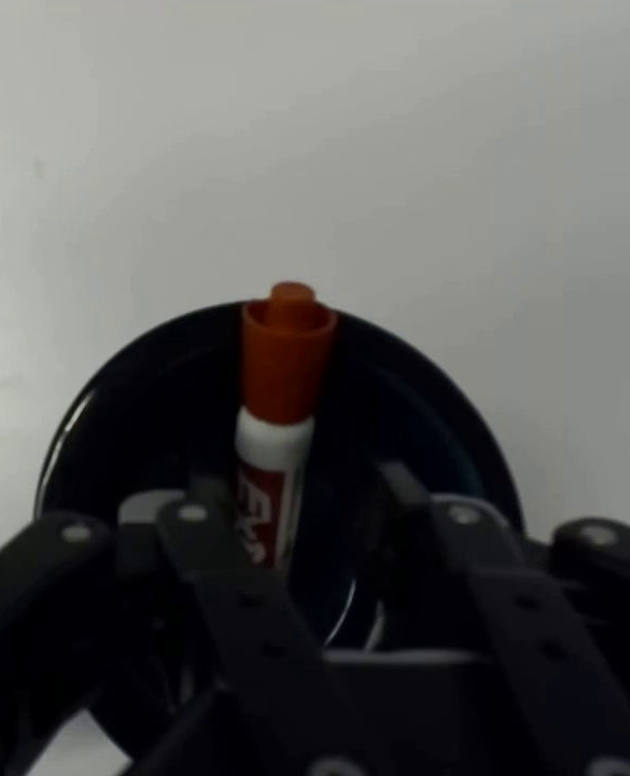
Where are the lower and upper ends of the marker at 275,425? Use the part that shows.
260,570 and 290,282
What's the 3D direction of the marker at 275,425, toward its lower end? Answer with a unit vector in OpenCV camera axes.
x=-0.11, y=0.85, z=0.51
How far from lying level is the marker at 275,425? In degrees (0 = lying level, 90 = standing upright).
46°
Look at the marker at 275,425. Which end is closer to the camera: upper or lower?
Upper
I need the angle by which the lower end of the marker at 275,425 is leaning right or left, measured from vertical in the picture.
6° left
